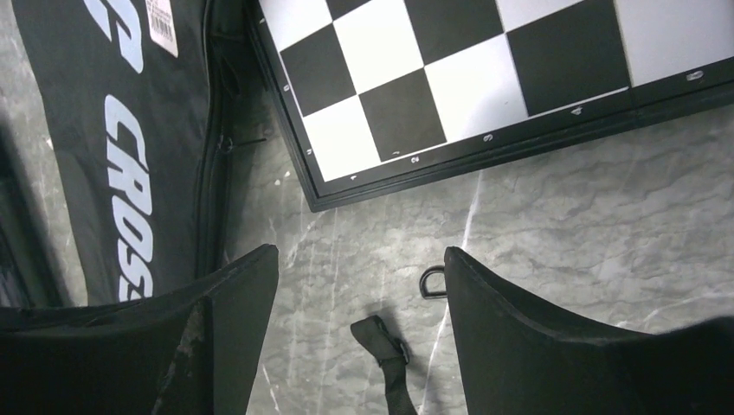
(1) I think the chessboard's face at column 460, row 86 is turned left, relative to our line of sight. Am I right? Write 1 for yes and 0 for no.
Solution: 1
